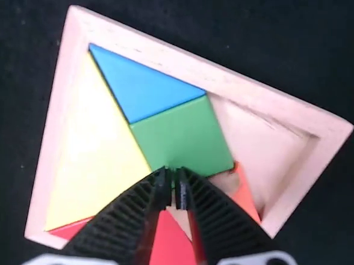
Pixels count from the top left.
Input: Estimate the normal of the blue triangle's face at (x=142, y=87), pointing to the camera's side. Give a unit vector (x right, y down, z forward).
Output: [-0.08, 0.34, -0.94]
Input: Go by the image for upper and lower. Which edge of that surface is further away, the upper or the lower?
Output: Lower.
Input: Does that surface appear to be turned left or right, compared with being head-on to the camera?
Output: Left.
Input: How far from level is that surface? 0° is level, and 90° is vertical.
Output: 1 degree.
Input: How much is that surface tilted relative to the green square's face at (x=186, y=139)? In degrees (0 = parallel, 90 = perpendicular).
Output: 3 degrees.
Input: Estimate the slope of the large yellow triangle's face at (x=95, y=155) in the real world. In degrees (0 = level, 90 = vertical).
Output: 2 degrees.
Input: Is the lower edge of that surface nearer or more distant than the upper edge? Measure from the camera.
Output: More distant.
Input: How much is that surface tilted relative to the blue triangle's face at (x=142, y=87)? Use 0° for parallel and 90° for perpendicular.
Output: 1 degree.
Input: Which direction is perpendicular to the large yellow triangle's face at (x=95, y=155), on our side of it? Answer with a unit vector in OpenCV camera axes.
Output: [-0.07, 0.33, -0.94]
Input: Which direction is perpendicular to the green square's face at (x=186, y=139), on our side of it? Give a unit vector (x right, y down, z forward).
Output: [-0.06, 0.37, -0.93]
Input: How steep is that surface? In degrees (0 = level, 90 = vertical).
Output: 1 degree.
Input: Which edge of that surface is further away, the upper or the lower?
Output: Lower.
